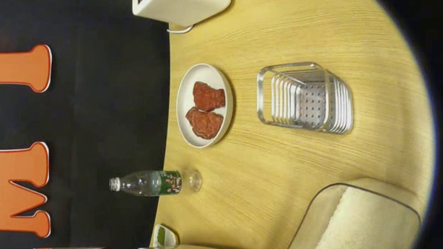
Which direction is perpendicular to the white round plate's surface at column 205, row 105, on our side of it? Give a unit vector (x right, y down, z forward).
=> [-0.75, -0.04, -0.67]
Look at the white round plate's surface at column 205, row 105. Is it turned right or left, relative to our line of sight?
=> left
